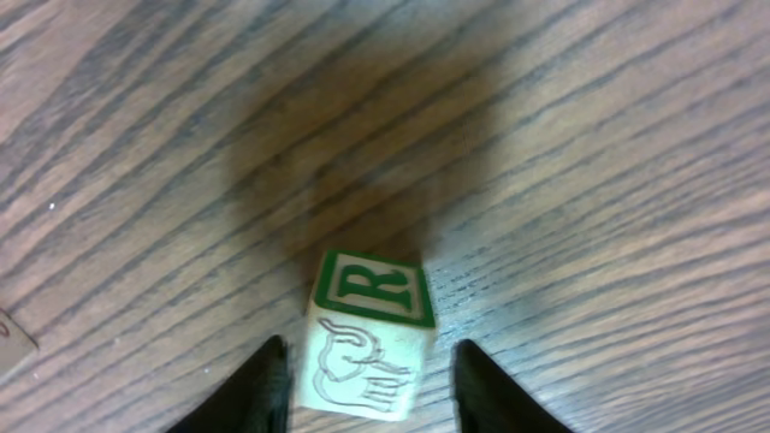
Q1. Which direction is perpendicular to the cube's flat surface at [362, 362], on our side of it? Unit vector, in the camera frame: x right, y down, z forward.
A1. (0.05, 0.33, -0.94)

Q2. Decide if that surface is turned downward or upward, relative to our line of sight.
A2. downward

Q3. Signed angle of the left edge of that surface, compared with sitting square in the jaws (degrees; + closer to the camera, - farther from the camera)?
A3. 3

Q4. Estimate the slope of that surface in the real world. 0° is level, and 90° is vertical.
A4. 3°

